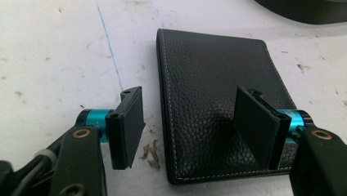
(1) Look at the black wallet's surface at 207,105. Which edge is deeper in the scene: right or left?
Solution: Right.
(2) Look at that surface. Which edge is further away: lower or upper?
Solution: Upper.
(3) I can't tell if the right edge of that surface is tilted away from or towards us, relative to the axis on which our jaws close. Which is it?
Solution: Away.
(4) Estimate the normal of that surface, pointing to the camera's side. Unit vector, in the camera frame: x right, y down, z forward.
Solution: x=0.18, y=-0.52, z=-0.84
